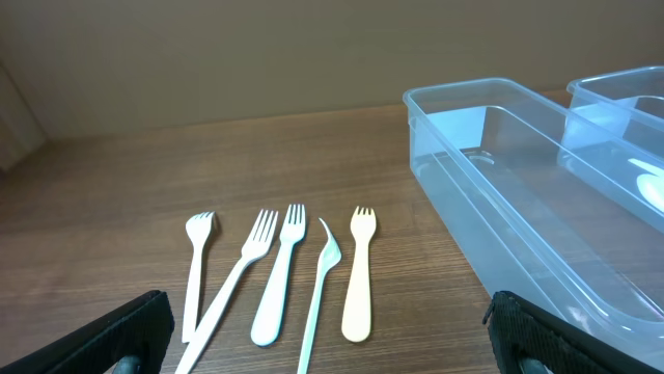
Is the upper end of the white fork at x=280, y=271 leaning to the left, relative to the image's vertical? Nope
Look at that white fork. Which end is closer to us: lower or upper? Lower
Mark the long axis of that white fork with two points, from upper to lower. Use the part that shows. x=299, y=204 and x=260, y=345
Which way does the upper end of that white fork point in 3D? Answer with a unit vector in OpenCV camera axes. [0.10, -0.59, 0.80]
